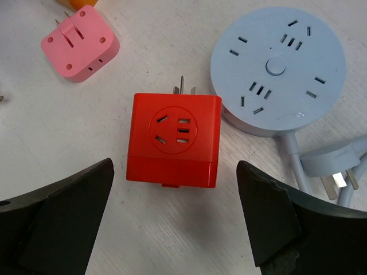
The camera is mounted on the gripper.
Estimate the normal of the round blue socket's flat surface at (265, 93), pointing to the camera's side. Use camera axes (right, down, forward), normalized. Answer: [-0.14, -0.15, -0.98]
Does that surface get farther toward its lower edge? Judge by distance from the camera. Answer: No
